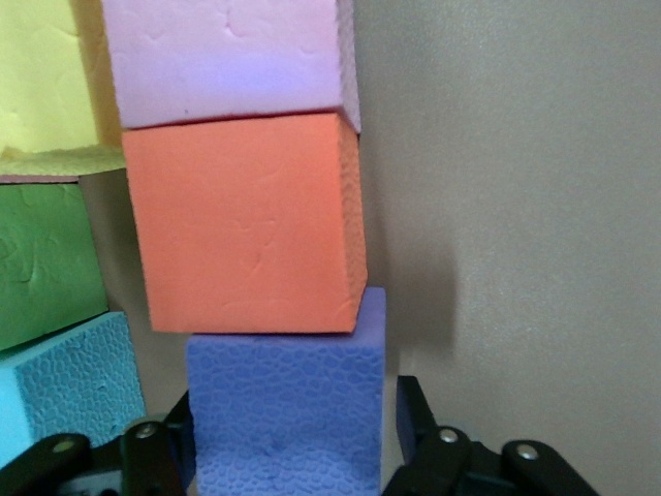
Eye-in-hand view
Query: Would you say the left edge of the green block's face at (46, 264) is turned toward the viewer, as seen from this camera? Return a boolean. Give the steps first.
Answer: Normal (right, down, forward): (0.98, -0.10, -0.19)
Result: true
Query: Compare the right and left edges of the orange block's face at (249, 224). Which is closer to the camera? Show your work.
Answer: Normal (right, down, forward): (-0.14, 0.17, -0.98)
Result: right
